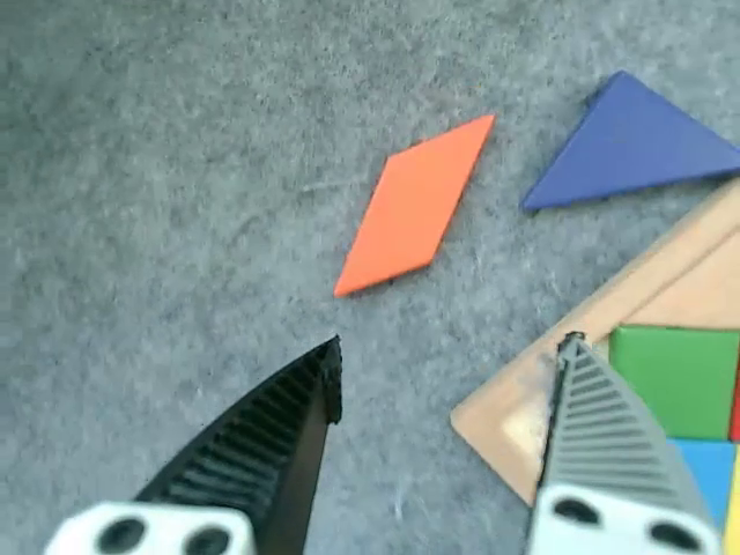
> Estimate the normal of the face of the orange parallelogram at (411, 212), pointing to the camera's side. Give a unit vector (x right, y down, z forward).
x=-0.19, y=0.13, z=-0.97
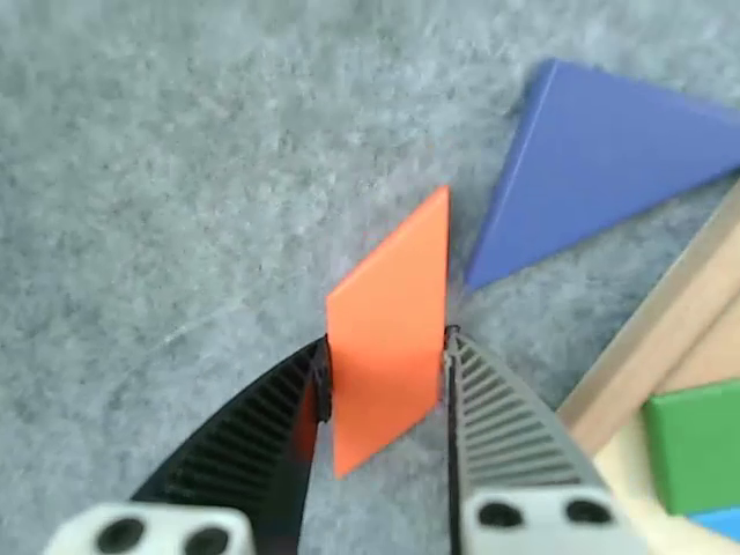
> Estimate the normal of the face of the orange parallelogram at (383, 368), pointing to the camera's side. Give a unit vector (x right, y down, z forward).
x=-0.07, y=0.35, z=-0.93
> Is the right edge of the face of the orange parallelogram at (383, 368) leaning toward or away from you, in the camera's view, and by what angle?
toward by 3 degrees
